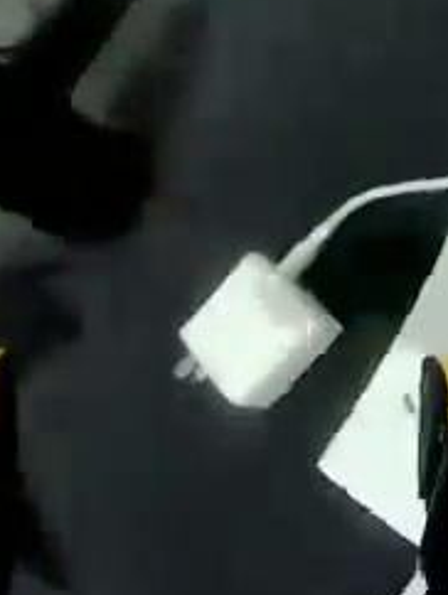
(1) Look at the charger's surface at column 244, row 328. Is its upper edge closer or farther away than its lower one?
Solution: farther away
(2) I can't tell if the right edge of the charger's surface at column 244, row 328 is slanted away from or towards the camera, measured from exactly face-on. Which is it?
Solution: towards
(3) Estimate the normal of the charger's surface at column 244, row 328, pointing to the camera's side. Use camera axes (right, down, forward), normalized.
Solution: (-0.56, -0.25, -0.79)
